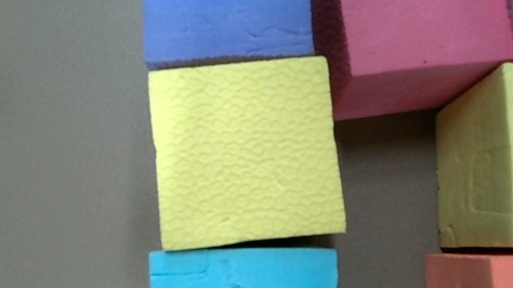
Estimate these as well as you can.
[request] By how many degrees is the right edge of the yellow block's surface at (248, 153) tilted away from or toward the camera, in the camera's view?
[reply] Toward the camera by 2 deg
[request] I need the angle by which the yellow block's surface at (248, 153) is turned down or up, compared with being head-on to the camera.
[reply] Up by 11 deg
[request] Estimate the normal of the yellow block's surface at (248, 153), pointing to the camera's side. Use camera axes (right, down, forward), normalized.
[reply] (-0.02, -0.21, -0.98)
